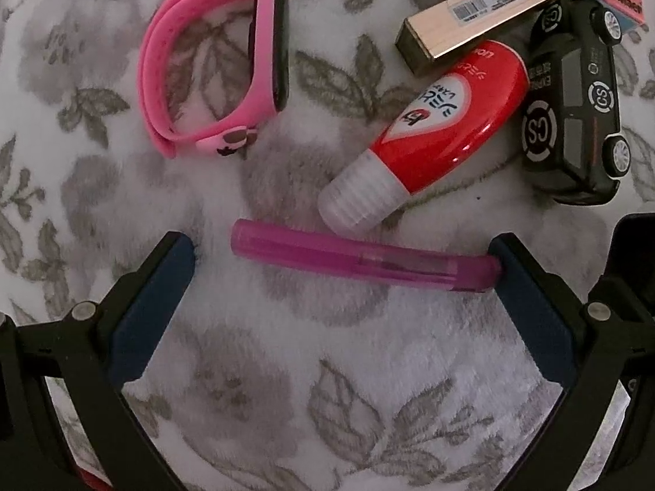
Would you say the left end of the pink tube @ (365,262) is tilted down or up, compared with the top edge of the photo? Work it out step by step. Ends: left (230,236); right (500,275)
Result: up
